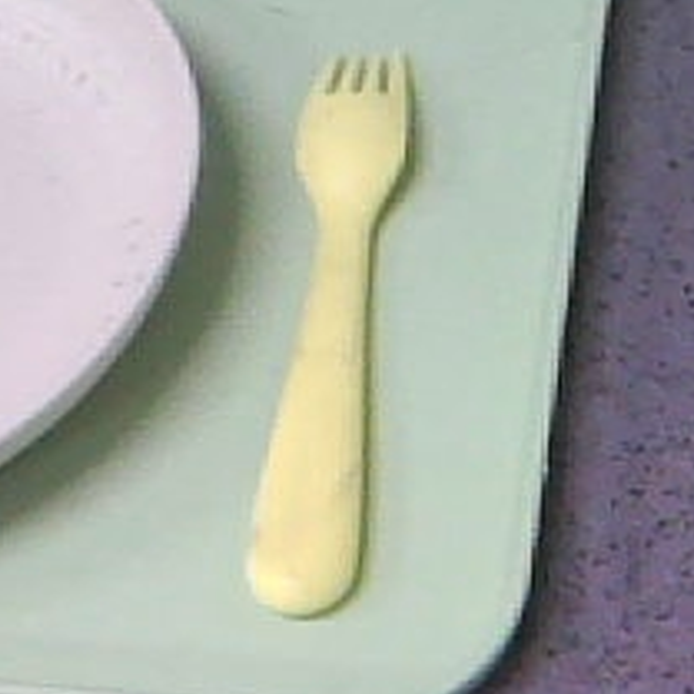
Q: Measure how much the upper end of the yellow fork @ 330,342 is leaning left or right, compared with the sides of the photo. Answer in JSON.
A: {"direction": "right", "degrees": 6}
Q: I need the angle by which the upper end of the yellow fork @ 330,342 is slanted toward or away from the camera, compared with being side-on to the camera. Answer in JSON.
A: {"direction": "away", "degrees": 40}
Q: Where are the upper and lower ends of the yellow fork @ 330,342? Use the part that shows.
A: 360,51 and 302,616
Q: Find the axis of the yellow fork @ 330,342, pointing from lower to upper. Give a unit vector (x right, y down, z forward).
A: (0.08, -0.77, 0.63)
